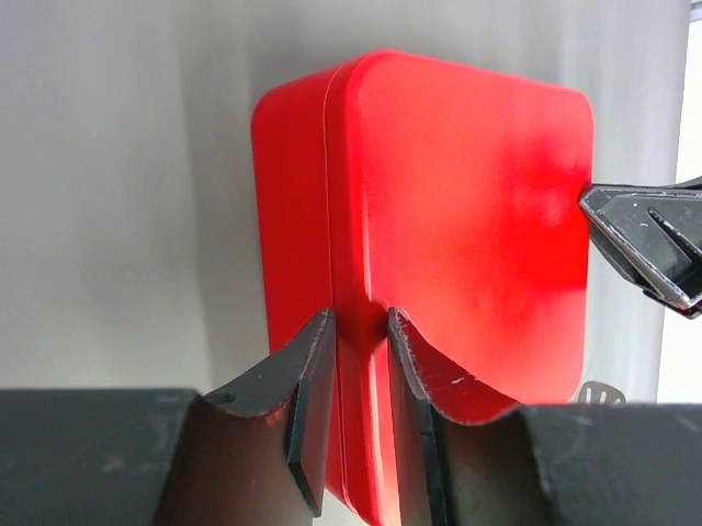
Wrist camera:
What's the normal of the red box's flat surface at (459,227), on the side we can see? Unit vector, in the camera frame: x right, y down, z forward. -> (0.63, 0.08, -0.77)
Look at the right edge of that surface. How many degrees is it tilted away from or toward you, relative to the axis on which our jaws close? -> away by 41 deg
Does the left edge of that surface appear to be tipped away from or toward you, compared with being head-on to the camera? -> toward
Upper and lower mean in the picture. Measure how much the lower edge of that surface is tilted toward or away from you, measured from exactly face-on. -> away by 2 deg
